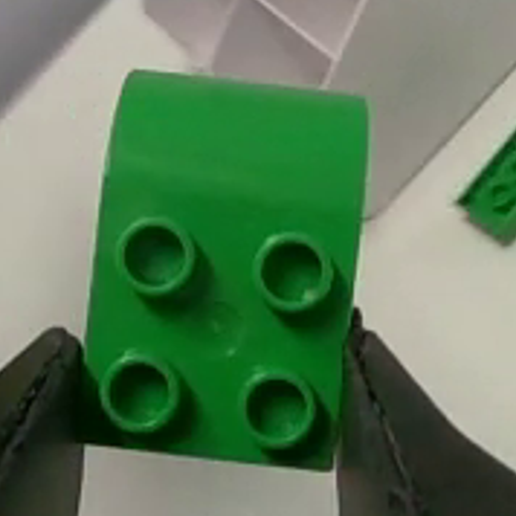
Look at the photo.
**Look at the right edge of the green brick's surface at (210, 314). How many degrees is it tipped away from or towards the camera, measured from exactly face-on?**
4 degrees towards

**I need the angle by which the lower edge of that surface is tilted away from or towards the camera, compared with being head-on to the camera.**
3 degrees away

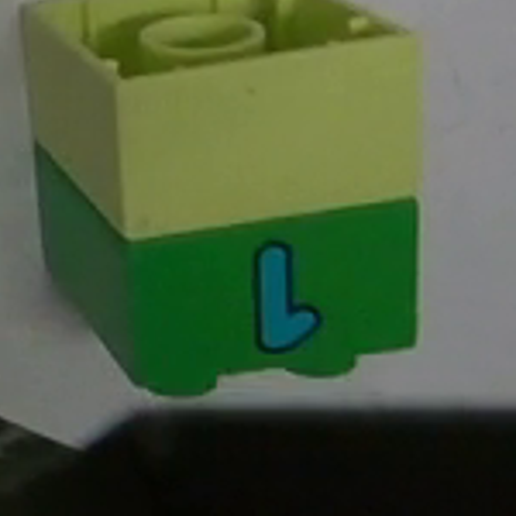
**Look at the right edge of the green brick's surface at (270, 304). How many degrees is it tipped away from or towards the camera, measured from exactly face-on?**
28 degrees away

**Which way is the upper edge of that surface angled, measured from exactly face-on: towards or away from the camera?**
towards

